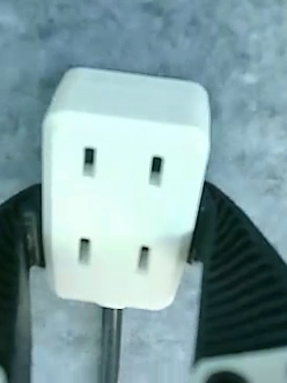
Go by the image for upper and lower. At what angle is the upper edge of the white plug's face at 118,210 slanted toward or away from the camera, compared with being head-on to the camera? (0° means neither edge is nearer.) 43° toward
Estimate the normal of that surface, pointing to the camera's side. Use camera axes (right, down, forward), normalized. x=-0.08, y=0.65, z=-0.76
